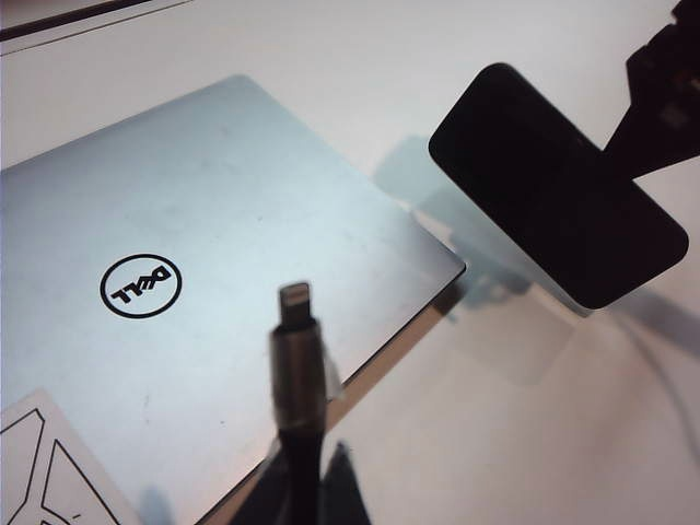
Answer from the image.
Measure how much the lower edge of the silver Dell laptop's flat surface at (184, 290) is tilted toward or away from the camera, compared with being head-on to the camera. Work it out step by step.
Normal (right, down, forward): x=0.19, y=-0.55, z=-0.81
Result: Toward the camera by 30°

